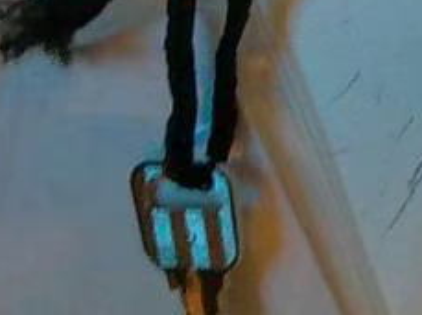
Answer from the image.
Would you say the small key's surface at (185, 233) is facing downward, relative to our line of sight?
Yes.
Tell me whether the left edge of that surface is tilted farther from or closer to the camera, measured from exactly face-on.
Farther from the camera.
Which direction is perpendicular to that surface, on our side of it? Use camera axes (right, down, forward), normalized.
x=-0.46, y=0.38, z=-0.80
